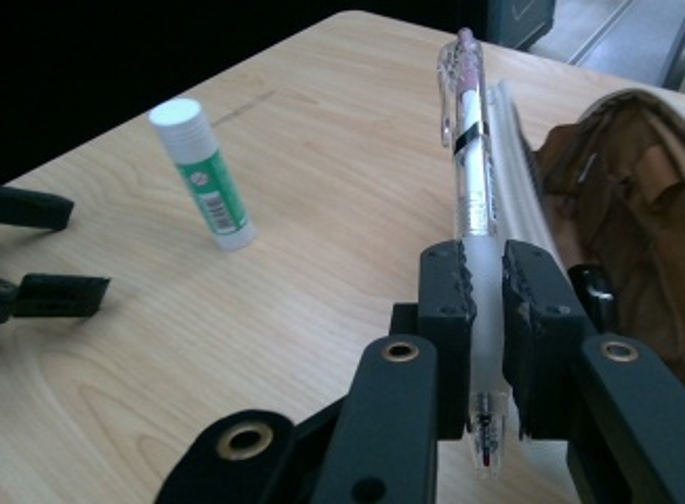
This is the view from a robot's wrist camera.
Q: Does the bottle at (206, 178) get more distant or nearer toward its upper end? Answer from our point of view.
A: Nearer.
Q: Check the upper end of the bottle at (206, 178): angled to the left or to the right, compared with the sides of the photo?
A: Left.
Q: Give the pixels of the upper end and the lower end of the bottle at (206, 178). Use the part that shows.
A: (169, 101) and (240, 247)
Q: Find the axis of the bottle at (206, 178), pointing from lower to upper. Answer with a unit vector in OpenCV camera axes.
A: x=-0.16, y=-0.67, z=-0.72
